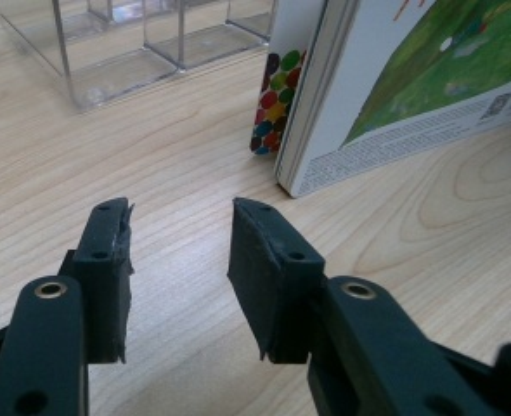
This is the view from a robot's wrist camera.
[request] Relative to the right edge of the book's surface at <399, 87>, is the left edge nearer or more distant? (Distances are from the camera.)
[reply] Nearer
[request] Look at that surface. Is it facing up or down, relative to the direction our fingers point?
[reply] Down
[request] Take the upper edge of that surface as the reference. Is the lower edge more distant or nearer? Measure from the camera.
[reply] More distant
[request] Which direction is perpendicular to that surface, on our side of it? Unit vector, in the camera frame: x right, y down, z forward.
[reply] [0.55, 0.62, -0.55]
